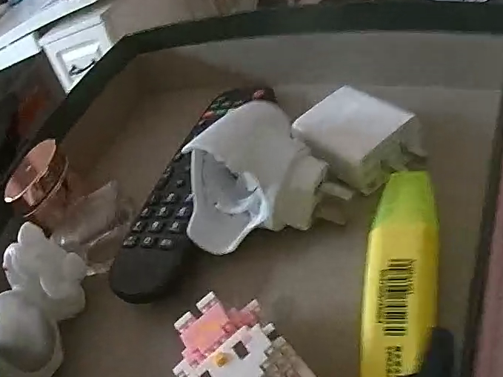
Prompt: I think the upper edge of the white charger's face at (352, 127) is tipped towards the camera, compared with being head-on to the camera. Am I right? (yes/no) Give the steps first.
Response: Normal (right, down, forward): x=-0.37, y=-0.66, z=-0.65
Result: No.

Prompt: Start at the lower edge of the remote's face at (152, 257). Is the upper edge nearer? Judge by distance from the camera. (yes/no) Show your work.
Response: Normal (right, down, forward): x=-0.34, y=-0.69, z=-0.64
Result: No.

